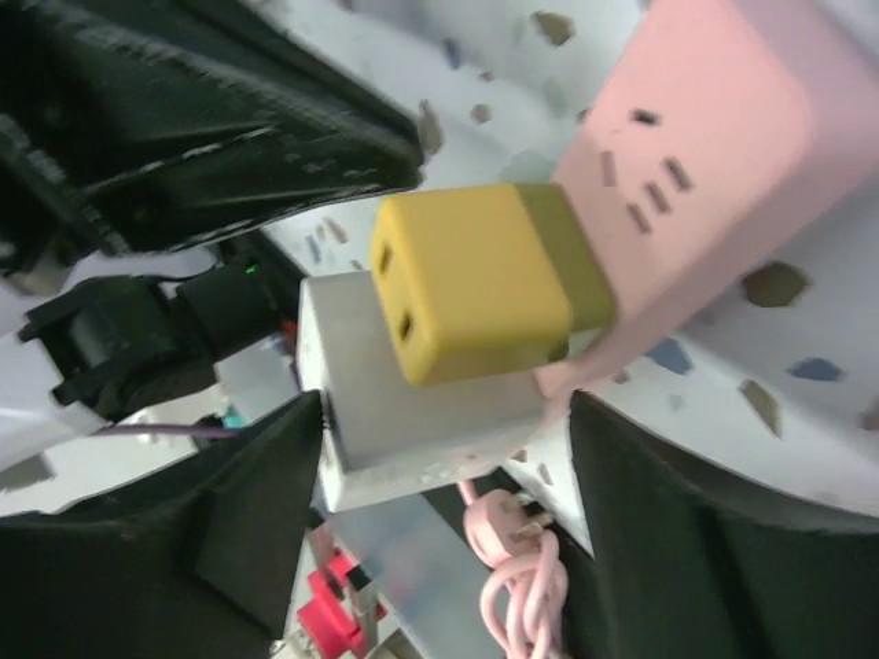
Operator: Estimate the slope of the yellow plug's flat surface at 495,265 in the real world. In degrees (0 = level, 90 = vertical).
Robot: 85 deg.
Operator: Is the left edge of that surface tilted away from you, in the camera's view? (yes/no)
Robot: No.
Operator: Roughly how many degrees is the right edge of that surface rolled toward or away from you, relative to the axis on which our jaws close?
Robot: 11 deg away from me.
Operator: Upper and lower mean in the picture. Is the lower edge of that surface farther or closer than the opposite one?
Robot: Closer.
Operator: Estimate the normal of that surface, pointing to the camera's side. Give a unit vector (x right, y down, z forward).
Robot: (0.17, -0.46, -0.87)
